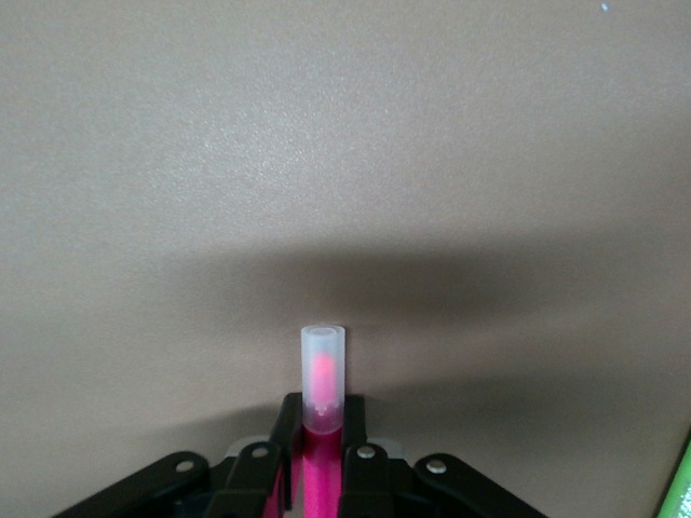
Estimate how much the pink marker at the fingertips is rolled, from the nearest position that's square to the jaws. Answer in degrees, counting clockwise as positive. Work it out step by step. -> Ends: upper (322,326); lower (322,517)
Axis, lower to upper (right, down, forward): [0.00, -1.00, -0.01]
Fingers: [0.01, -0.08, 1.00]
Result: 1
